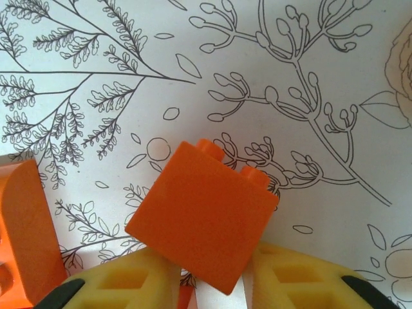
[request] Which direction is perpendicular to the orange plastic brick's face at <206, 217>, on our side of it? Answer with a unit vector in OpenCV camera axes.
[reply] [0.03, -0.05, -1.00]
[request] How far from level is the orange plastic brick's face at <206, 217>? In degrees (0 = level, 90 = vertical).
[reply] 17°
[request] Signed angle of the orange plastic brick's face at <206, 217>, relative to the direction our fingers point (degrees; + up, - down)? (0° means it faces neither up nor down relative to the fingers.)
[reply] 28
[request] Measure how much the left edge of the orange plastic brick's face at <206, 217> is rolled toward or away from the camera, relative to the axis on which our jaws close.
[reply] toward by 2°
